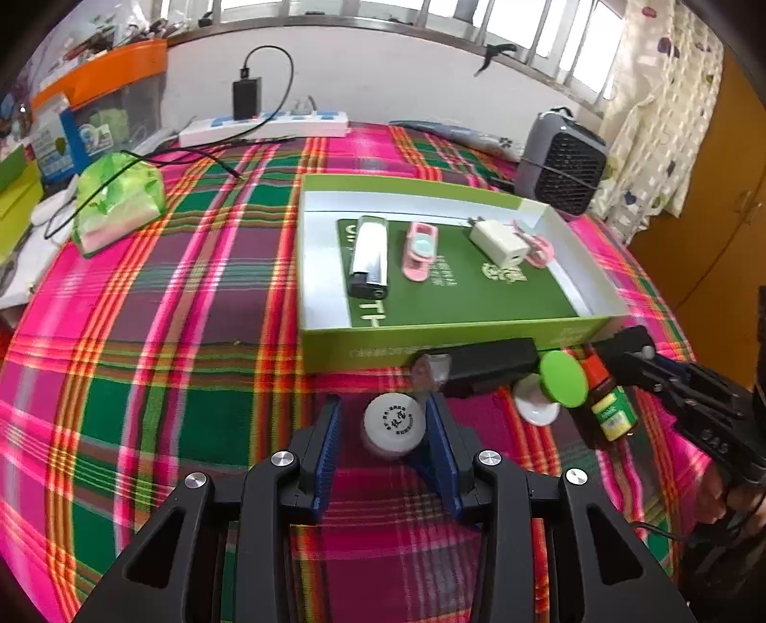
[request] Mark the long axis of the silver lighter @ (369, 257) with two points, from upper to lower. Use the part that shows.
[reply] (373, 216) and (365, 299)
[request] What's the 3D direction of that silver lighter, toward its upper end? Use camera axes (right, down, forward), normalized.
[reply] (0.03, -0.77, 0.64)
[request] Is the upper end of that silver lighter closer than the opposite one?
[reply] No.
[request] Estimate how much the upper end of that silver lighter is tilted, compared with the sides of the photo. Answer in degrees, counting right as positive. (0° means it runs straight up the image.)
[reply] 6
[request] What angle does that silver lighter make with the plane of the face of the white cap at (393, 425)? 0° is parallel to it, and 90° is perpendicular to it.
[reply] 2°.
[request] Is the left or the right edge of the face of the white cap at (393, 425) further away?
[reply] Right.
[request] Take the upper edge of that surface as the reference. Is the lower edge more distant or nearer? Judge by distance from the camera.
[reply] Nearer.
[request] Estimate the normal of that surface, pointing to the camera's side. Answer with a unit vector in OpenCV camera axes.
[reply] (0.17, -0.61, -0.78)
